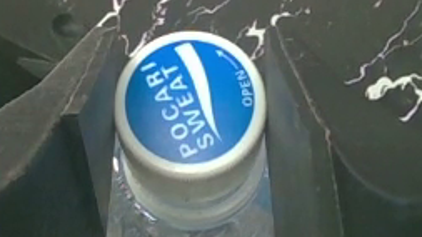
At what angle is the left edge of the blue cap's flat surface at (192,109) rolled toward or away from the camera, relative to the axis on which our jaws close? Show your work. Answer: Normal (right, down, forward): [0.01, -0.14, -0.99]
Line between the fingertips: [1.00, -0.01, 0.02]
Result: 0°
